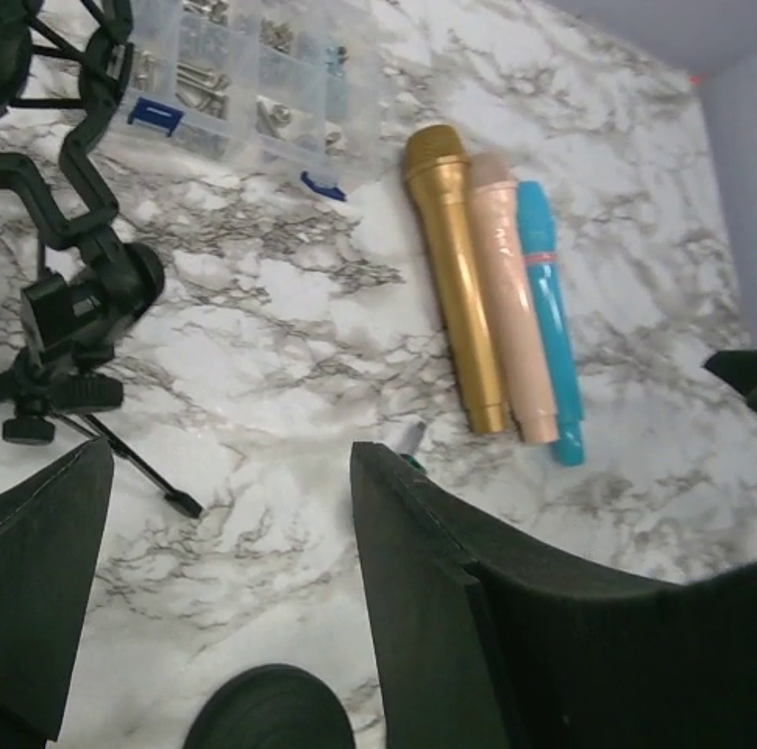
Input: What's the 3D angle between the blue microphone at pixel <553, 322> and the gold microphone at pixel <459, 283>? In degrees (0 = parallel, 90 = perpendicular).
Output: 2°.
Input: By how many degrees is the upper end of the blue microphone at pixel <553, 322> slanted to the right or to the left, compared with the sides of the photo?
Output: 11° to the left.
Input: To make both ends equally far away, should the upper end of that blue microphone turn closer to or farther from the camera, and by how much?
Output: Turn it 3° closer to the camera.
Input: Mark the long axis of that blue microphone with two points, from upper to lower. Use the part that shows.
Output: <525, 180> and <580, 464>
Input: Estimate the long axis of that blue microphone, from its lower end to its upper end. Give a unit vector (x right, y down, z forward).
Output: [-0.18, -0.98, 0.02]
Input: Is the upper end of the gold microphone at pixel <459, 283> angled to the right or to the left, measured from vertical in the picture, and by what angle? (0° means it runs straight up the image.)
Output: 12° to the left.
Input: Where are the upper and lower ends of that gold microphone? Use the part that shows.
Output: <425, 128> and <491, 432>
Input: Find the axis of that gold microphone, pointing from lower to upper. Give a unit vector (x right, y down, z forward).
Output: [-0.20, -0.98, 0.00]
